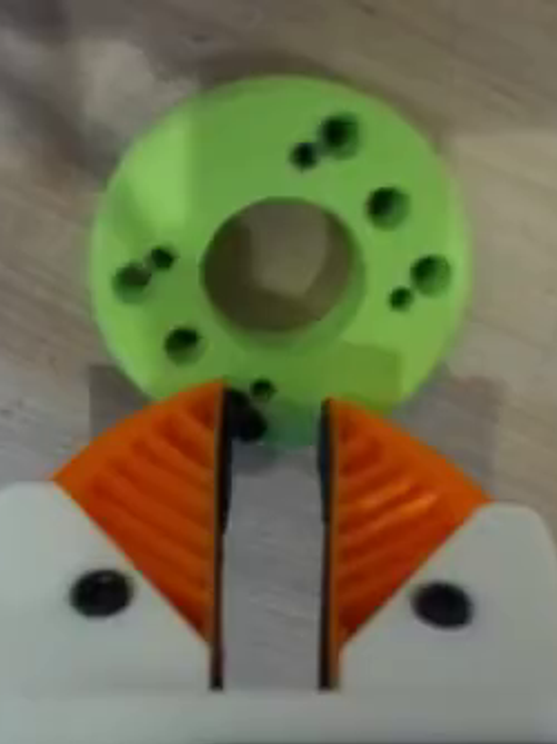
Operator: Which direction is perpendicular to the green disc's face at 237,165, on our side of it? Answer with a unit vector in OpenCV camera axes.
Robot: (0.10, 0.28, -0.96)
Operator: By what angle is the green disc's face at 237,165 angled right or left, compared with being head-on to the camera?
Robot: 3 deg right.
